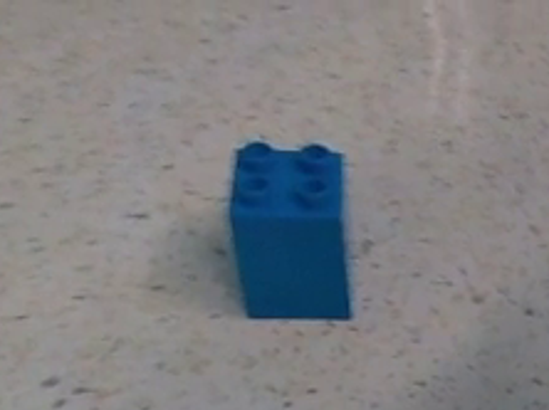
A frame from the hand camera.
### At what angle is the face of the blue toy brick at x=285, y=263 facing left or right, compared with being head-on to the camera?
5° left

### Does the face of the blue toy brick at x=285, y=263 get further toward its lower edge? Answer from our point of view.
yes

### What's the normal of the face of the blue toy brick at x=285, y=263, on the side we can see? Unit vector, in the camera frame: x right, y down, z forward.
(-0.08, 0.59, -0.80)

